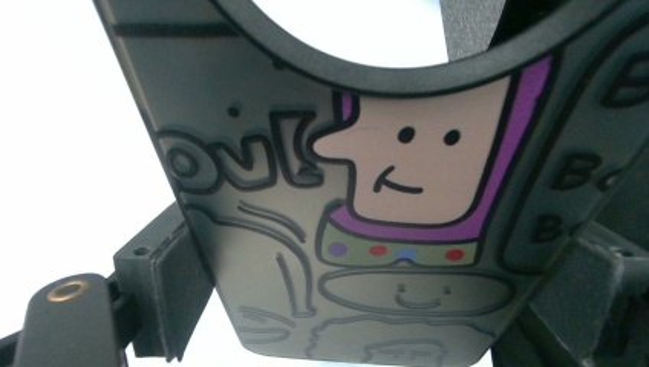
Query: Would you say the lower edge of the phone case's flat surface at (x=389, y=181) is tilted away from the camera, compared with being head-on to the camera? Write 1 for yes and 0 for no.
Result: 1
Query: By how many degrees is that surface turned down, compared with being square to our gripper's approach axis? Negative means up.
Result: 23
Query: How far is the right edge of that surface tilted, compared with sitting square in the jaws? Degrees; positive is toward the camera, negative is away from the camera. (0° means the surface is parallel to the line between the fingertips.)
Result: 4
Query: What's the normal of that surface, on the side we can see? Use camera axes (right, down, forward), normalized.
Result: [-0.07, 0.64, -0.76]
